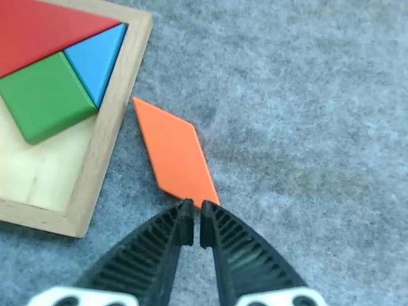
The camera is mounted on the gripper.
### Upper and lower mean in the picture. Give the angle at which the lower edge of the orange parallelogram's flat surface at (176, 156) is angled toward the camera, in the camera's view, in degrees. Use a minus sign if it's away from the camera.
8

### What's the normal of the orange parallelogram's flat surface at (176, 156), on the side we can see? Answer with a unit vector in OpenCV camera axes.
(0.06, -0.15, -0.99)

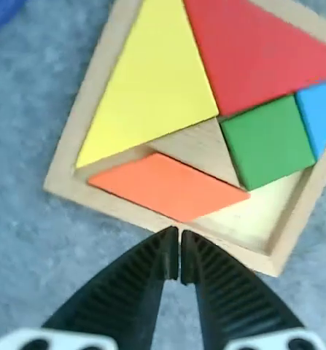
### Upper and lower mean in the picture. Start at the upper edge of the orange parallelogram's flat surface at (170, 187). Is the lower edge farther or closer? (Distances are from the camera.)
farther

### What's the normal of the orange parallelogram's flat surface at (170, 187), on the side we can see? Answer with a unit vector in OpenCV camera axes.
(-0.01, 0.20, -0.98)

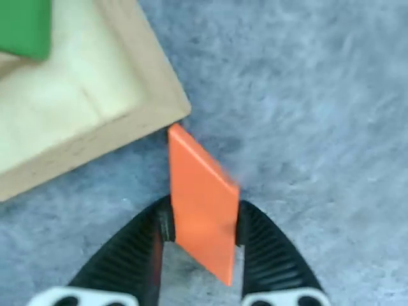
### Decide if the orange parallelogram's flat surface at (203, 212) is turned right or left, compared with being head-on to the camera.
left

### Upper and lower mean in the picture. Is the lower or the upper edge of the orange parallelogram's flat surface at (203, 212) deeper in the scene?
the lower edge

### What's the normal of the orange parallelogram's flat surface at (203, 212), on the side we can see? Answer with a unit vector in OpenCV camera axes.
(-0.19, 0.41, -0.89)

